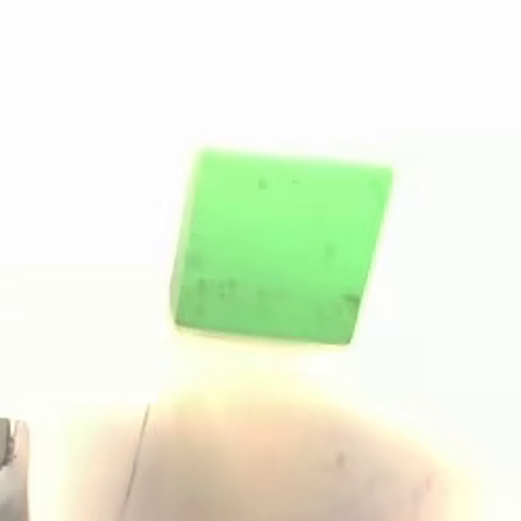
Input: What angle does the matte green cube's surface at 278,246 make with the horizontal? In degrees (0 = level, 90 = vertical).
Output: 1 degree
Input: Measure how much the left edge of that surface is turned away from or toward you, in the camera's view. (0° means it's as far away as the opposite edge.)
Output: Toward me by 5 degrees
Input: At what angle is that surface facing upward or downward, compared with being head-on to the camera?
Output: Downward by 7 degrees
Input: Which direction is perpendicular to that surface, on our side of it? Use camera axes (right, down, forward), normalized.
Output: [0.07, 0.14, -0.99]
